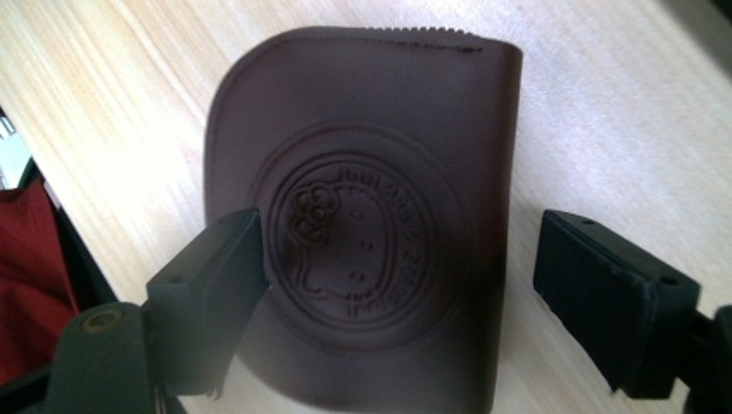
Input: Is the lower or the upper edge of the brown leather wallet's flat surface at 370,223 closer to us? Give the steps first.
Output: Normal (right, down, forward): [-0.29, 0.10, -0.95]
Result: The upper edge.
